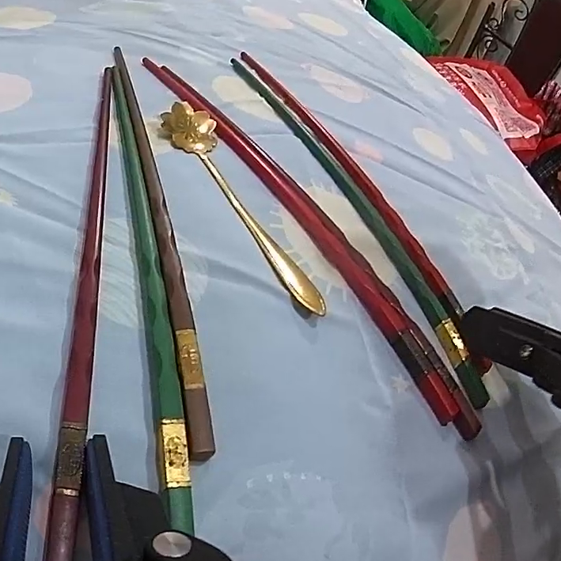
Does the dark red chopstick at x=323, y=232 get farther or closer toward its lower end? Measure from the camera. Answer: closer
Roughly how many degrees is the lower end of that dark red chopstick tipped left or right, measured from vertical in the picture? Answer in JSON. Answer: {"direction": "right", "degrees": 40}
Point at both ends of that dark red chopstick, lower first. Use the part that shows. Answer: x=463, y=436 and x=146, y=57
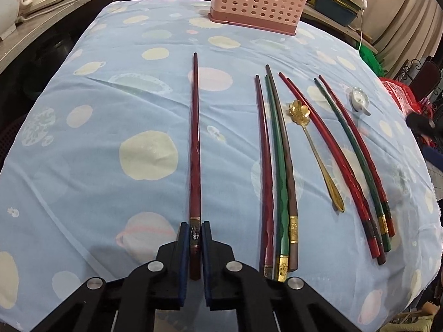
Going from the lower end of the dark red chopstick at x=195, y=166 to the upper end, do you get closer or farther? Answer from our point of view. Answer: farther
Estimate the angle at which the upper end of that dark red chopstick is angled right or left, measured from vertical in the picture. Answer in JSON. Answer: {"direction": "none", "degrees": 0}
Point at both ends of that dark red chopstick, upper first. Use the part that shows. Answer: x=195, y=52 and x=195, y=280
